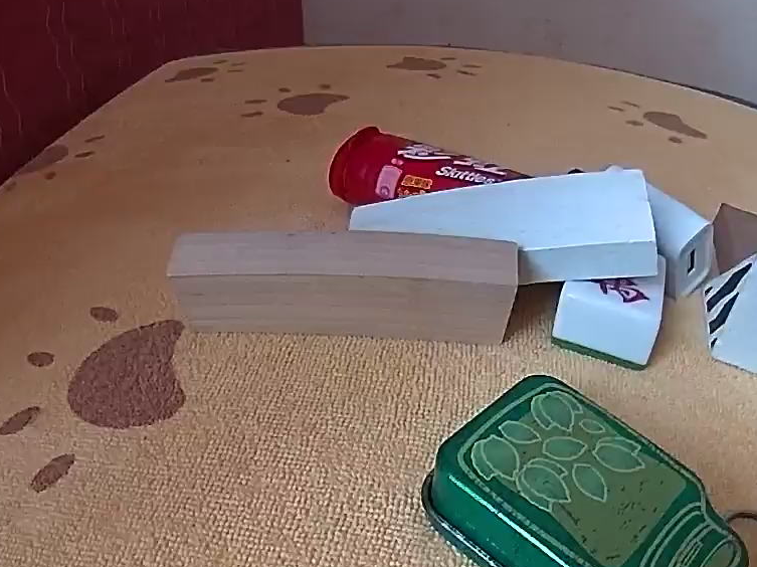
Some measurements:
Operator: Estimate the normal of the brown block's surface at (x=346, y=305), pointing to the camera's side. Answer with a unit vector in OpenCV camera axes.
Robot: [-0.10, 0.59, -0.80]
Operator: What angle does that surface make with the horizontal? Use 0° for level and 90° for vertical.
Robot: 88 degrees
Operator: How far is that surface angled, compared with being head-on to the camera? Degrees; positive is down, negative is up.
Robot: 39
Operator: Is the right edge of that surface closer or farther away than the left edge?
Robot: closer
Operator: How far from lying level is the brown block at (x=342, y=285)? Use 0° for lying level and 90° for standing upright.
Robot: 1 degree
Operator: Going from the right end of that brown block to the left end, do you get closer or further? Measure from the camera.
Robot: further
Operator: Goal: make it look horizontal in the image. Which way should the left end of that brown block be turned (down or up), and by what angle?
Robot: turn it 2 degrees down
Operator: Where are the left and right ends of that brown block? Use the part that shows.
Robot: (x=167, y=283) and (x=516, y=298)
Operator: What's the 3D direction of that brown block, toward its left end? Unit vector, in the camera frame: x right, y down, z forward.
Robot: [-1.00, -0.06, 0.08]
